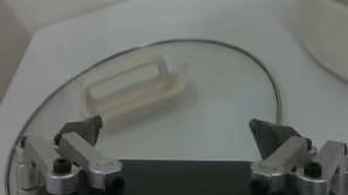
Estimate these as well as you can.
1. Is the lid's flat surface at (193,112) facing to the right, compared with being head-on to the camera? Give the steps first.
Normal (right, down, forward): x=-0.26, y=-0.74, z=-0.62
Result: no
